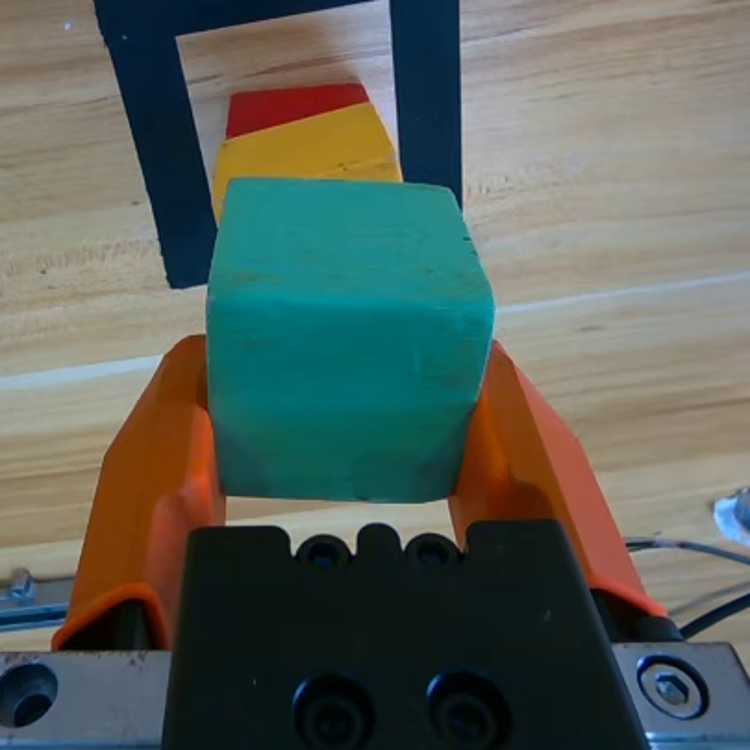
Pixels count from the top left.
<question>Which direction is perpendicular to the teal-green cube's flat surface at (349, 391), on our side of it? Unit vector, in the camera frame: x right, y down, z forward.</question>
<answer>[0.06, 0.62, -0.78]</answer>
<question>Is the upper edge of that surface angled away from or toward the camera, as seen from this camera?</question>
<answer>Toward</answer>
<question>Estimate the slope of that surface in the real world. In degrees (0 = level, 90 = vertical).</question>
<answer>4 degrees</answer>
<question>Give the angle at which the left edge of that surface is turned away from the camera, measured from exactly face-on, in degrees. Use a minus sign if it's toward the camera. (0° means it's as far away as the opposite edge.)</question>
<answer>-2</answer>
